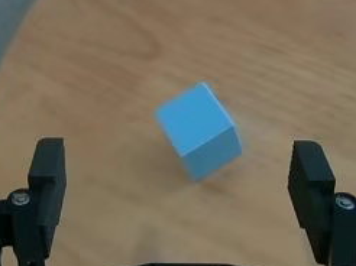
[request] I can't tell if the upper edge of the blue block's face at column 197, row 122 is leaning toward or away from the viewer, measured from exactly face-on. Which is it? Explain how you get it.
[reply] Normal (right, down, forward): (-0.22, -0.43, -0.88)
Result: away from the viewer
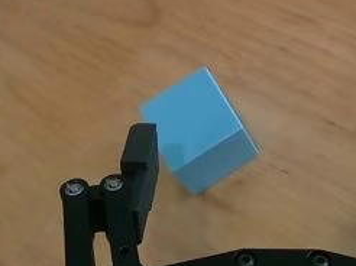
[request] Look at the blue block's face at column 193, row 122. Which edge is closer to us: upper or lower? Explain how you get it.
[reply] Normal (right, down, forward): (-0.30, -0.32, -0.90)
Result: the lower edge
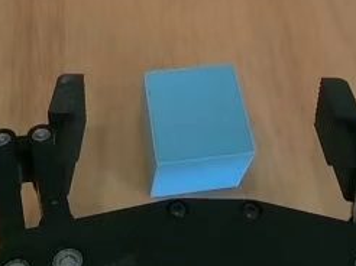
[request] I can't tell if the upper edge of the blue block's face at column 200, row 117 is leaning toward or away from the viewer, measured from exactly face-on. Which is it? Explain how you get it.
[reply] Normal (right, down, forward): (0.10, -0.40, -0.91)
Result: away from the viewer
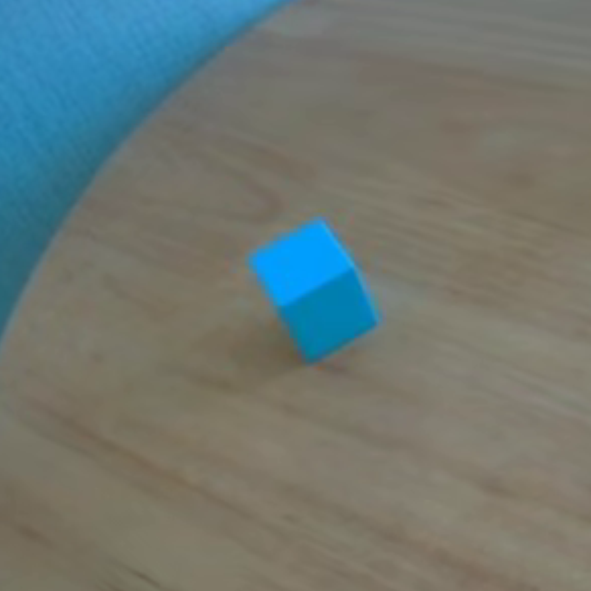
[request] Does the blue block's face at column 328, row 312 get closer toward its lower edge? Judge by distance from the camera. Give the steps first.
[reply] Normal (right, down, forward): (0.33, 0.56, -0.76)
Result: no
